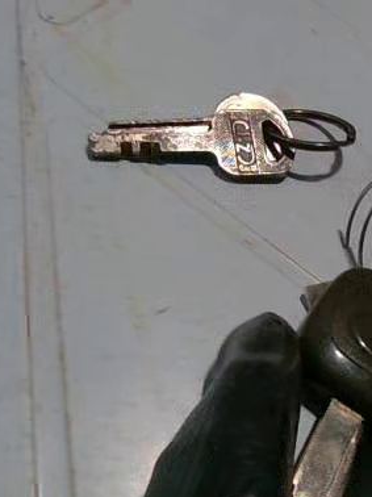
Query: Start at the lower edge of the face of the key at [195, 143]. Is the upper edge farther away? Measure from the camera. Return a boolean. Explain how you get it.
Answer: Normal (right, down, forward): [0.12, -0.38, -0.92]
Result: true
